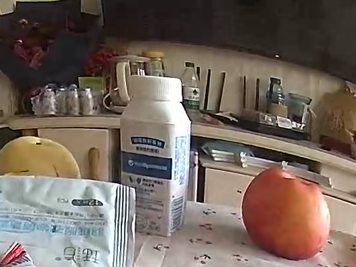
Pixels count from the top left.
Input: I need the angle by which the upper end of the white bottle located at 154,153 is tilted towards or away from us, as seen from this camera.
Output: towards by 5°
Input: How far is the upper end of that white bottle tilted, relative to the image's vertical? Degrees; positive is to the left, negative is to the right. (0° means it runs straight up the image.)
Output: 6
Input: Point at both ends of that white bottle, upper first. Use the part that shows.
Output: 143,73 and 161,234
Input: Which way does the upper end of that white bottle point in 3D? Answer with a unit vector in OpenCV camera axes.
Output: [-0.04, -1.00, -0.04]
